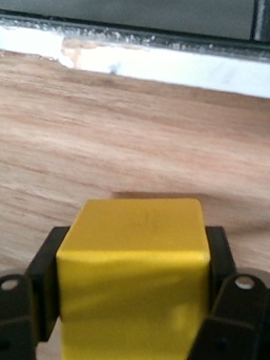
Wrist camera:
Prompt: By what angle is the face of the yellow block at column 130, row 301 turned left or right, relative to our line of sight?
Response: Left by 3°

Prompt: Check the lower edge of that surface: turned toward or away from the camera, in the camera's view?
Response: Away from the camera

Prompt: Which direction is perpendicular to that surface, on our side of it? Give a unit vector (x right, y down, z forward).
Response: x=-0.04, y=0.36, z=-0.93

